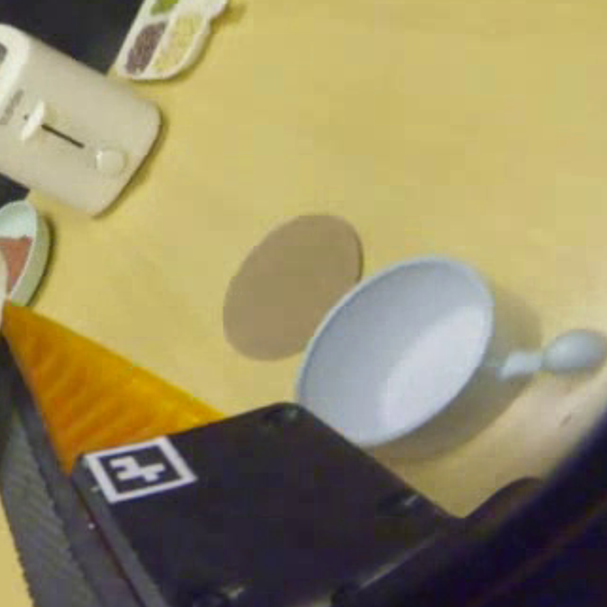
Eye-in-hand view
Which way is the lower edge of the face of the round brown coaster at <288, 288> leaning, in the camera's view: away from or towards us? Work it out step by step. Normal (right, down, forward): [-0.59, -0.35, -0.73]
Result: towards us
